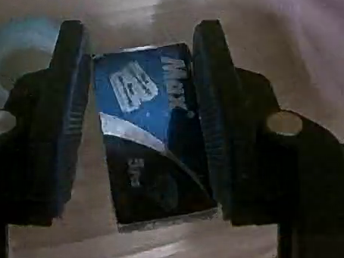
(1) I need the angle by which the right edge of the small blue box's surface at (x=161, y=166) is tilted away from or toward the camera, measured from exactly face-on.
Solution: Away by 1°
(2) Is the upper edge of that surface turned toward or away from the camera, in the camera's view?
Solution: Away
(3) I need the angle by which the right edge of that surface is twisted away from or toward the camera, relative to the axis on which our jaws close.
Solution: Toward by 2°
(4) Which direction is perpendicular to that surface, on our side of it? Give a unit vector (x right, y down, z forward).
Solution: (0.03, -0.25, -0.97)
